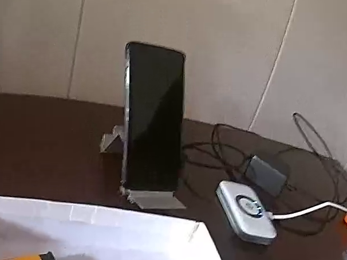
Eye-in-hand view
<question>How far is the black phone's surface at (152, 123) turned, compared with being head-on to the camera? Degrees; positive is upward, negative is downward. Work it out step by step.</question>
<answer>Normal (right, down, forward): (0.54, 0.05, -0.84)
Result: -2</answer>
